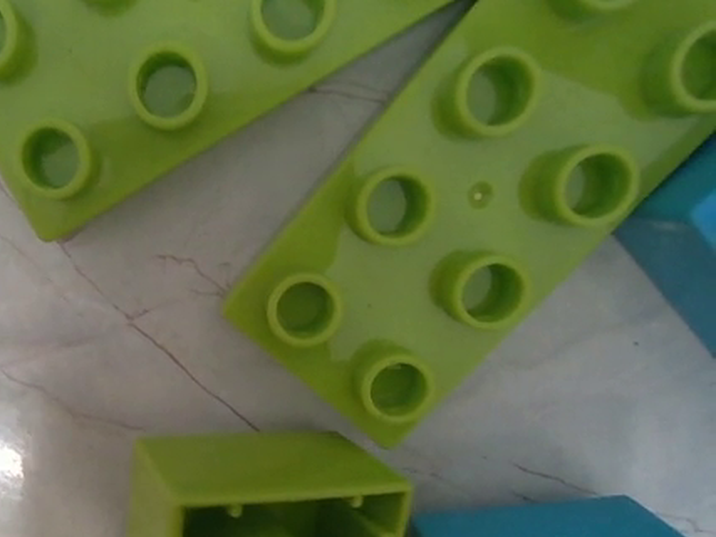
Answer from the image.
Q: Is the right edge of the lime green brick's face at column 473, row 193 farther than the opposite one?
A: yes
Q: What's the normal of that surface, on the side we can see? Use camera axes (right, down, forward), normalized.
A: [0.19, 0.11, -0.98]
